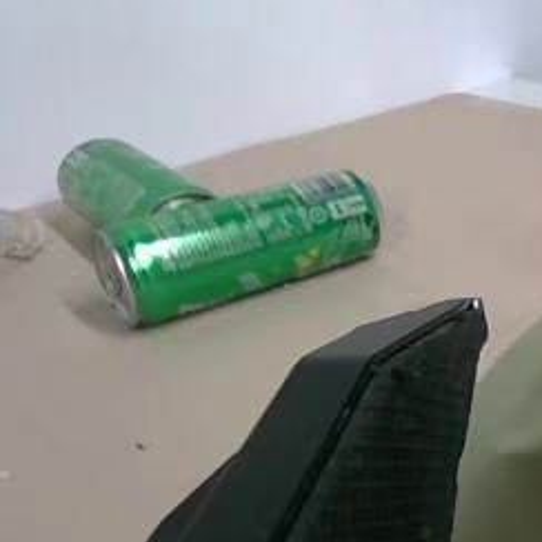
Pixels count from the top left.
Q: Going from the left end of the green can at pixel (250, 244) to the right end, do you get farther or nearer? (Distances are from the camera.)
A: farther
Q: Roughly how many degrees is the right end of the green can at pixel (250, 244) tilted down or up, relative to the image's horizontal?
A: up by 15°
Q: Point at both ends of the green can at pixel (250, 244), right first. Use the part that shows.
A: (381, 208) and (102, 284)
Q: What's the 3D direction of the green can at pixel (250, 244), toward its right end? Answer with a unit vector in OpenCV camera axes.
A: (0.89, -0.30, 0.34)
